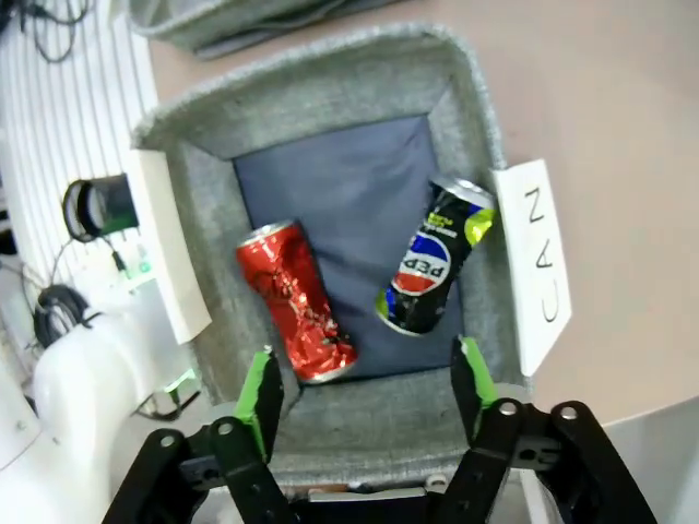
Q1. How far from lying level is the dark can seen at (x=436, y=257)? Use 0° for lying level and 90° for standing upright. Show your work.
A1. Ends: lower (x=396, y=329); upper (x=475, y=184)
Axis, upper to lower (right, down, forward): (-0.35, 0.81, 0.47)
Up: (-0.12, 0.25, -0.96)
Result: 12 degrees

